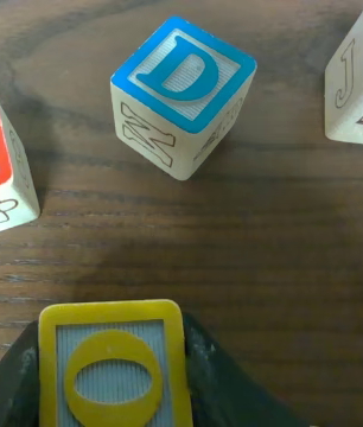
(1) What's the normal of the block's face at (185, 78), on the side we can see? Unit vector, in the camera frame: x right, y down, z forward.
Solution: [0.10, -0.33, -0.94]
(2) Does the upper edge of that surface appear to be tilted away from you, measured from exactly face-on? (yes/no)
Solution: yes
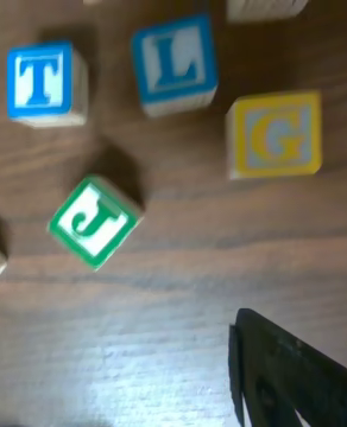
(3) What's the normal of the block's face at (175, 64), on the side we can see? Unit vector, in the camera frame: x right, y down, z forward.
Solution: [-0.03, 0.08, -1.00]
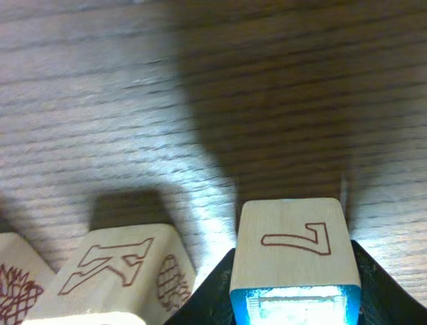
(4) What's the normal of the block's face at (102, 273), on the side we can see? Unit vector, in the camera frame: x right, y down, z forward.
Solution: [-0.21, -0.82, -0.53]
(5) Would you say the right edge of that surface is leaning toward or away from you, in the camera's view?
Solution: toward
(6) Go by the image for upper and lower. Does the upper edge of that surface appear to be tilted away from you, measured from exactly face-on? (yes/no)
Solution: yes
